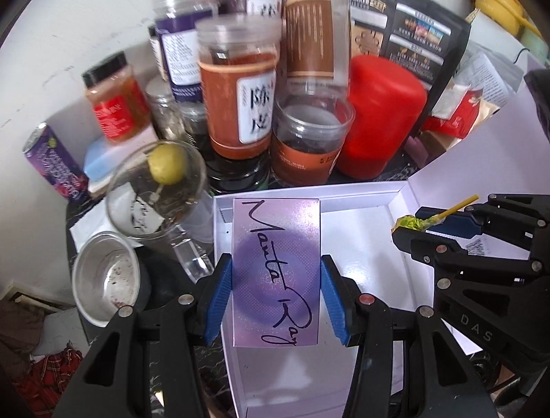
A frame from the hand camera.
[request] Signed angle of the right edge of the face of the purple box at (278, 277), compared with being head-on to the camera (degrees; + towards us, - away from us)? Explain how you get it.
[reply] Normal (right, down, forward): [0.03, -0.19, -0.98]
Result: -3
